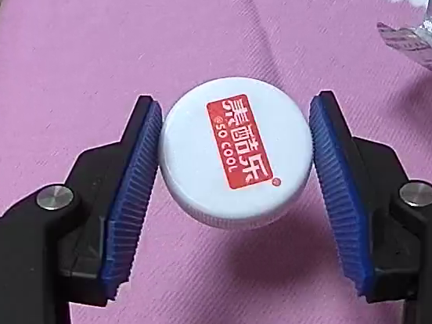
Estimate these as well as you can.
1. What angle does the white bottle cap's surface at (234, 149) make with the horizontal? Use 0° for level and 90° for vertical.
11°
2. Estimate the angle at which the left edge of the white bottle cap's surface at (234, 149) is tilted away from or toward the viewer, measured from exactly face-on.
2° away from the viewer
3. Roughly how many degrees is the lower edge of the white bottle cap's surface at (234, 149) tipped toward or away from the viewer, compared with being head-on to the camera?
20° toward the viewer
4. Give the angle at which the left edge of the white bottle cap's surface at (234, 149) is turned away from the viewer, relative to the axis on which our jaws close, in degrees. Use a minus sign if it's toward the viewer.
2
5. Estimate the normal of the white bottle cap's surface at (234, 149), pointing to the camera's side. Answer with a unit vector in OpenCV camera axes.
(-0.07, -0.31, -0.95)
